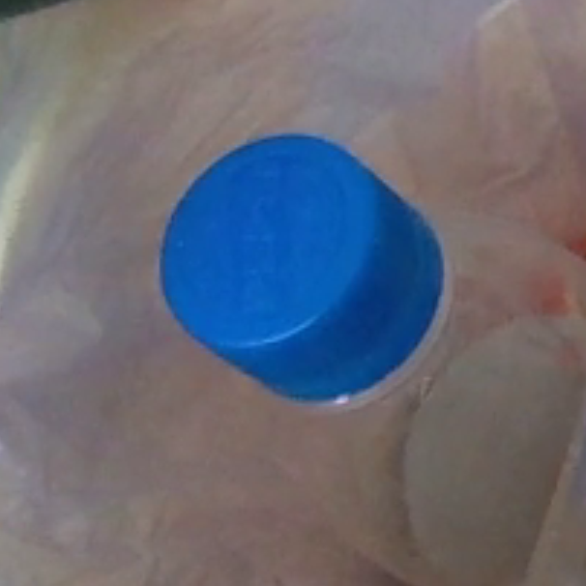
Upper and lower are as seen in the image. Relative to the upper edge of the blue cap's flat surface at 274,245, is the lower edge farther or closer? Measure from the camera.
closer

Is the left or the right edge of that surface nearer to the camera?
the right edge

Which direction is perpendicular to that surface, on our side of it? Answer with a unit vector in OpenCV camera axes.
x=-0.40, y=-0.42, z=-0.82

